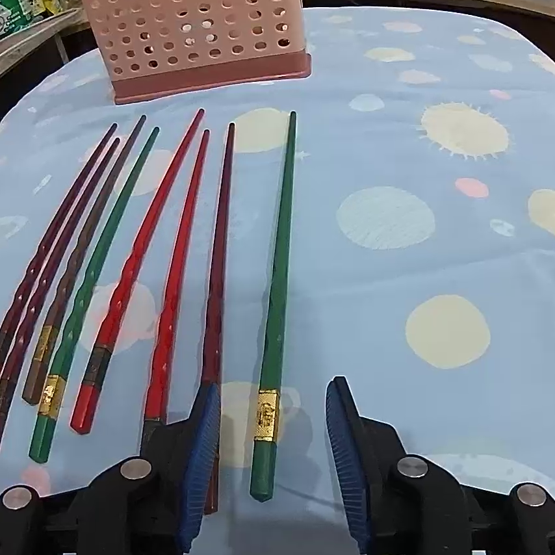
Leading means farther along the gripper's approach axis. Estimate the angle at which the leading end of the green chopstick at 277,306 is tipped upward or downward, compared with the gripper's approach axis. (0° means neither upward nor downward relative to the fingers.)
39 degrees up

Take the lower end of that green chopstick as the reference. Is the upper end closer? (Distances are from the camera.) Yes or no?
no

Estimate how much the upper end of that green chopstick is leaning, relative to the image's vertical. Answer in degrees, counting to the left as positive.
-5

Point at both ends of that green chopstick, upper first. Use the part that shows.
293,111 and 260,501

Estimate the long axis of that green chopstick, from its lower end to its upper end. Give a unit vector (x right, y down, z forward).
x=0.07, y=-0.78, z=0.62

